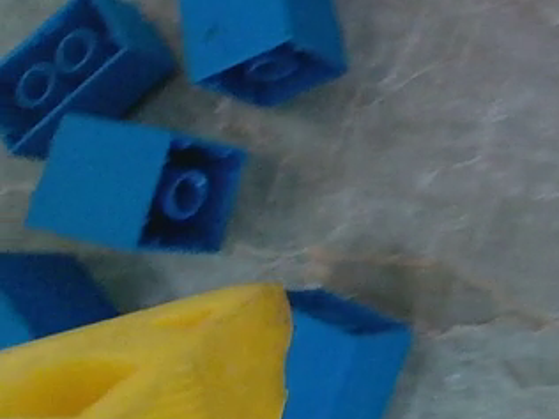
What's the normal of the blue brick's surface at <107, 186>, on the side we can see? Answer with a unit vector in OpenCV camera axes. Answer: (-0.57, -0.10, -0.82)
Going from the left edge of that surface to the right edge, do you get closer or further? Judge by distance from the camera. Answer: Closer
